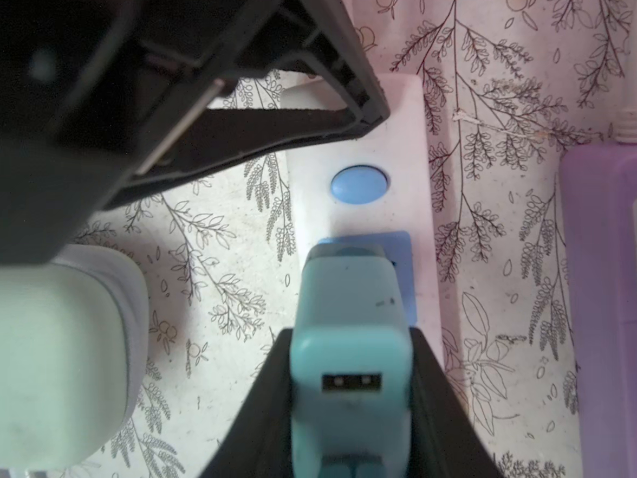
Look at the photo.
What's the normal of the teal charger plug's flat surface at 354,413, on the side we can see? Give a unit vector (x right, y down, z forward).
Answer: x=-0.06, y=0.29, z=-0.96
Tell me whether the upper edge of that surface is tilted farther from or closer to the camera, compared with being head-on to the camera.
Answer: closer
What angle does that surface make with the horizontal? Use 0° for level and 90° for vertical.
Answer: 3°
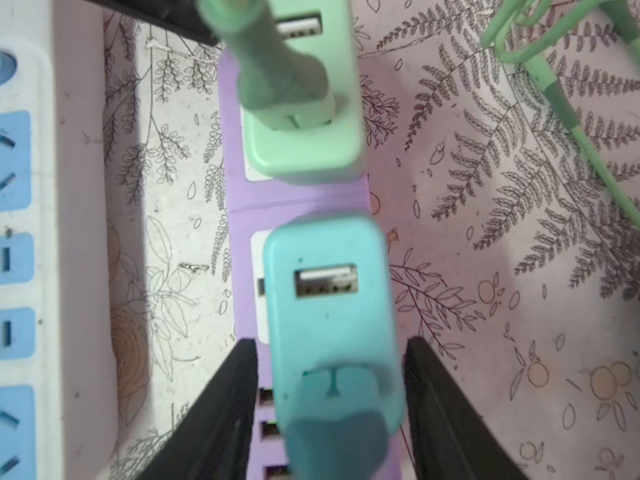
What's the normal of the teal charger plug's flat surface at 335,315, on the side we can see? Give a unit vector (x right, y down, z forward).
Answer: x=-0.11, y=0.06, z=-0.99
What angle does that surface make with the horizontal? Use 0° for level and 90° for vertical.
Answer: 3°
